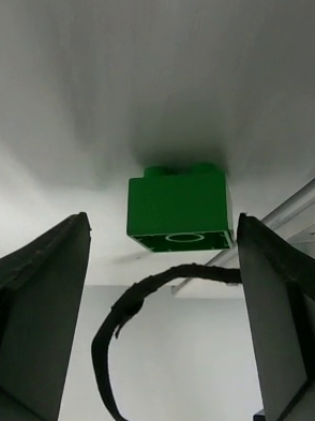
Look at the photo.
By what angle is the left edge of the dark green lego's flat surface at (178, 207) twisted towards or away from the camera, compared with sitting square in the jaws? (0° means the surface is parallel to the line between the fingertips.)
11 degrees away.
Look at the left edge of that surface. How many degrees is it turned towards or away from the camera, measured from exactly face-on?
12 degrees away.
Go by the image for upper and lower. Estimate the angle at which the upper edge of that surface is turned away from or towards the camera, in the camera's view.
18 degrees away.
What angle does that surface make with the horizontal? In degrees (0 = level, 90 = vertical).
88 degrees.
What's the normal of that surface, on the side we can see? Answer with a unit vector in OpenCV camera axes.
[-0.25, -0.30, -0.92]
